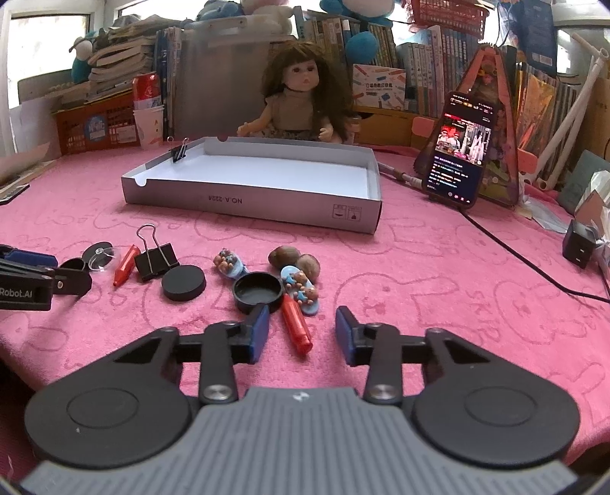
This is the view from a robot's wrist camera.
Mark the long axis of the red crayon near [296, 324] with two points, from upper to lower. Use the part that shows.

[285, 294] and [307, 353]

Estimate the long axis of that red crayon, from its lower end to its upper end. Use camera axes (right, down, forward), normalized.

[-0.30, -0.57, 0.76]

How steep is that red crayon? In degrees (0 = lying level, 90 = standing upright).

2°

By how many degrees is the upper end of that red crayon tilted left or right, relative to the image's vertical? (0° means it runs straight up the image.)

left by 21°

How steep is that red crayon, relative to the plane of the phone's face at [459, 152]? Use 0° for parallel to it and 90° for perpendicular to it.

34°

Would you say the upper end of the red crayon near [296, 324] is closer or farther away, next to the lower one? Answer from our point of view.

farther away

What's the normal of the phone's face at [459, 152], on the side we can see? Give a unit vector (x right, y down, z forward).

[-0.41, -0.02, -0.91]

